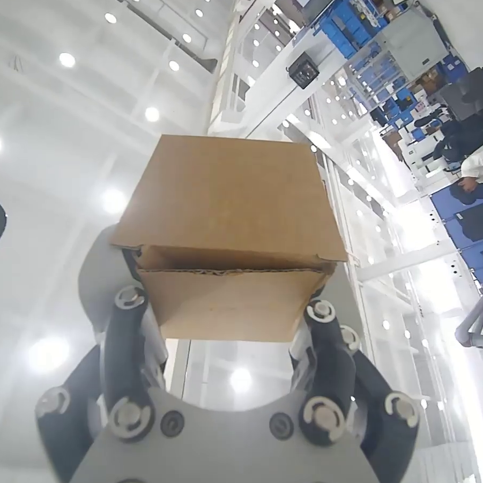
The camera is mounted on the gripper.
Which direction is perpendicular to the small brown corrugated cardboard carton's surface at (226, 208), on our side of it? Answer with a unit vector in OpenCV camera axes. (0.08, -0.65, -0.76)
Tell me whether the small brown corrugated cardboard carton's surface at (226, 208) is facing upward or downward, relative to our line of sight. upward
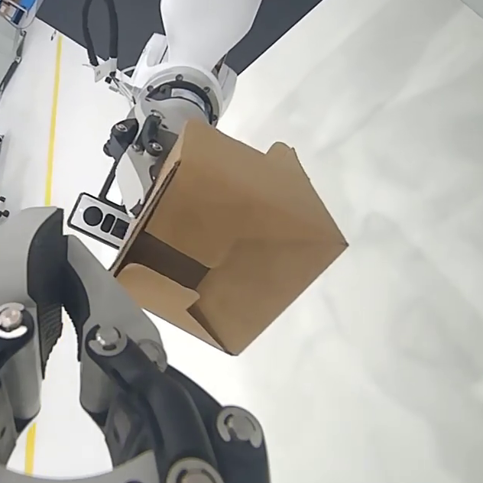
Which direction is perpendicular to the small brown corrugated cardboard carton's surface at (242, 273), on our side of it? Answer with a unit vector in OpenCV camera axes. (0.16, 0.37, -0.91)
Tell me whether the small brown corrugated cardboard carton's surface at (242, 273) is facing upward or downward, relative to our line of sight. downward
